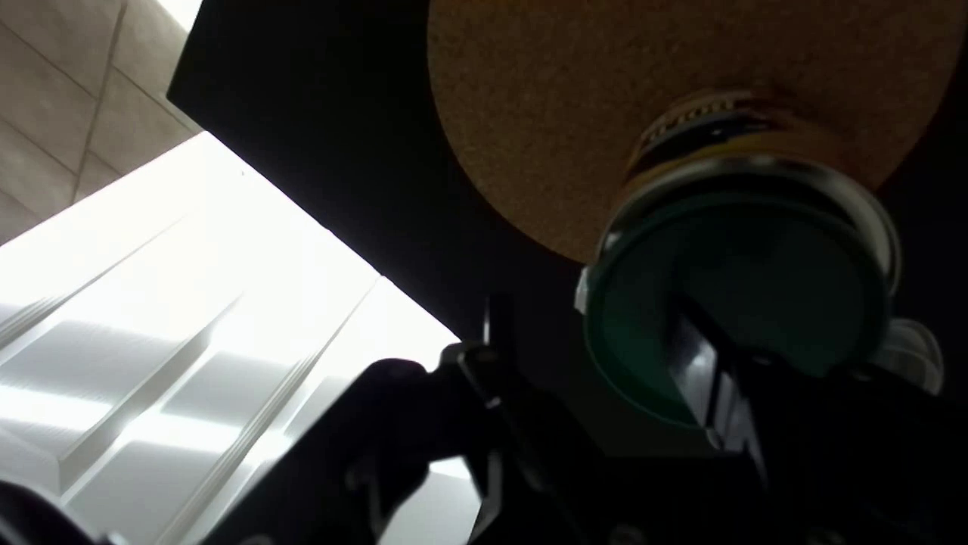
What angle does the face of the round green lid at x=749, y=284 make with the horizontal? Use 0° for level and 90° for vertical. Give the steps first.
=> Normal (right, down, forward): x=-0.30, y=0.48, z=-0.82
Up: x=-0.29, y=0.61, z=-0.74
Result: 9°
